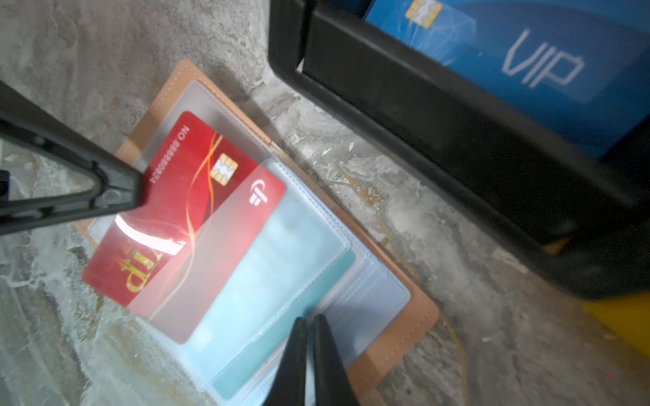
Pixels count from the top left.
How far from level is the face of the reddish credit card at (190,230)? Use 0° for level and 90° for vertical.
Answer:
15 degrees.
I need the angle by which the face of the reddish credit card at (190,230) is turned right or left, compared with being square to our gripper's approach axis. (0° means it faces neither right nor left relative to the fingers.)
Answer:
Left by 4 degrees.
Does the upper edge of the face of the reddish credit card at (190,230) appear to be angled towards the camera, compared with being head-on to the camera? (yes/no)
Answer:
Yes.
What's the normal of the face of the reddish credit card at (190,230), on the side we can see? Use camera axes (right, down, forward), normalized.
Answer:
x=0.02, y=0.09, z=-1.00
